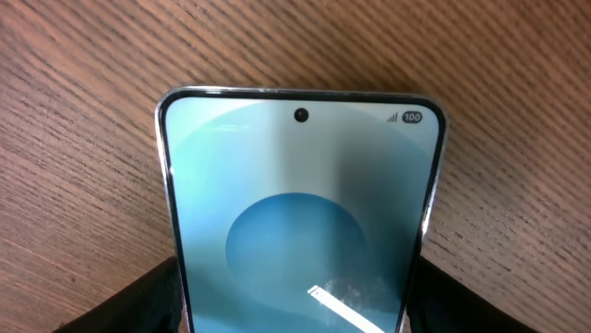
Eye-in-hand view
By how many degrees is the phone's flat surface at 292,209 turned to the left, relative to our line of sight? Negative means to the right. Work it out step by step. Normal (right, down, forward): (-0.02, 0.32, -0.95)
Result: 2
